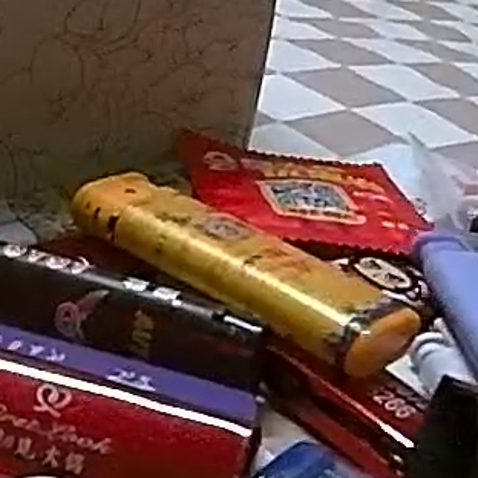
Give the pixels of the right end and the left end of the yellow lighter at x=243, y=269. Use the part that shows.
x=404, y=362 and x=78, y=183
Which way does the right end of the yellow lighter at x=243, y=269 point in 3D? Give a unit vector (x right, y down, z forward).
[0.75, 0.38, -0.54]
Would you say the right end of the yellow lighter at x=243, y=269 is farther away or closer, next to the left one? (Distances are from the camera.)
closer
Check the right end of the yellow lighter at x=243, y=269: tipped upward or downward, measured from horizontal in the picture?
down
